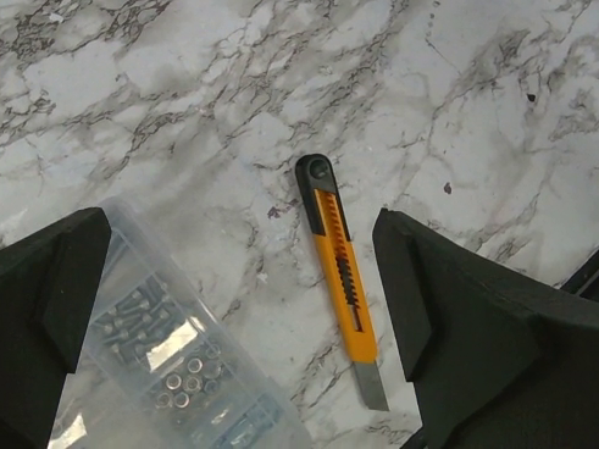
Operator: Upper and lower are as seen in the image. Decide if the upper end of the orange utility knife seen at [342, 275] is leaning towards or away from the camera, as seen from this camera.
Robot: Towards
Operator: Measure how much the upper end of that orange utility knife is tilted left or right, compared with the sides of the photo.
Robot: 15 degrees left
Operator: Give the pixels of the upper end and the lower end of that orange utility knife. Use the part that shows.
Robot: [310, 154] and [378, 412]
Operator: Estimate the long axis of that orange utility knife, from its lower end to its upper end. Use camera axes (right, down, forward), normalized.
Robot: (-0.25, -0.94, -0.22)
